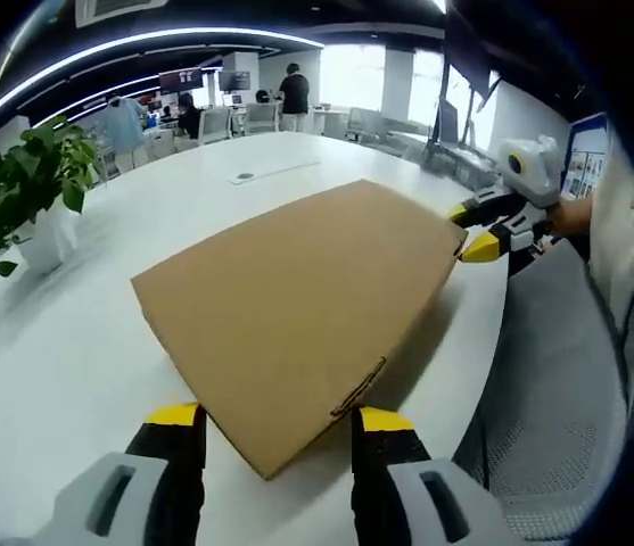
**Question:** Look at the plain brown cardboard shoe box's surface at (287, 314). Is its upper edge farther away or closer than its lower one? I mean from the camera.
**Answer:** Farther away

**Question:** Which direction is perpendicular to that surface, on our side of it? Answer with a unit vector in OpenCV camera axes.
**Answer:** x=0.12, y=-0.73, z=-0.68

